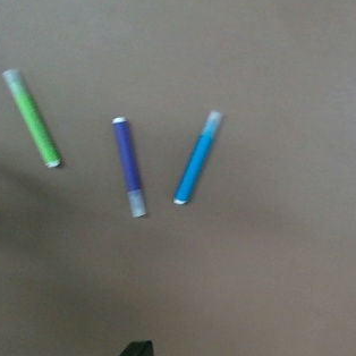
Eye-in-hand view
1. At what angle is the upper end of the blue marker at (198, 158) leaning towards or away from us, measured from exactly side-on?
Towards by 8°
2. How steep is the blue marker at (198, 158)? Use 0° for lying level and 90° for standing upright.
2°
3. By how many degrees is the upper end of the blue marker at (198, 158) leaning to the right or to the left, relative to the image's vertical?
Right by 22°
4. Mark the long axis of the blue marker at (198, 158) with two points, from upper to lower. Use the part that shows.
(217, 111) and (179, 205)
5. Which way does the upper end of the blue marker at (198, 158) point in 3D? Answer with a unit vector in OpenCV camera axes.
(0.35, -0.92, -0.19)
